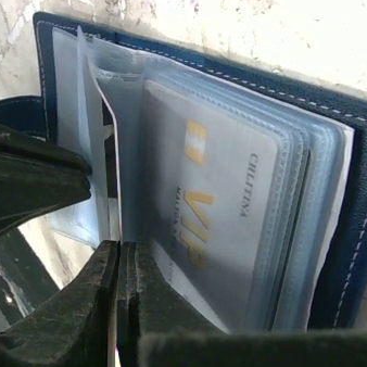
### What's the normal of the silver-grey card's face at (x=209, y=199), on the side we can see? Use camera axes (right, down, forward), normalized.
[-0.78, 0.20, -0.59]

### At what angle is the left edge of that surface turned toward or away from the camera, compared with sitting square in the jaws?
56 deg away

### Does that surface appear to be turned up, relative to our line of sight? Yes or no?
No

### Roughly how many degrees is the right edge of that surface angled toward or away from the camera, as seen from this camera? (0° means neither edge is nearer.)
50 deg toward

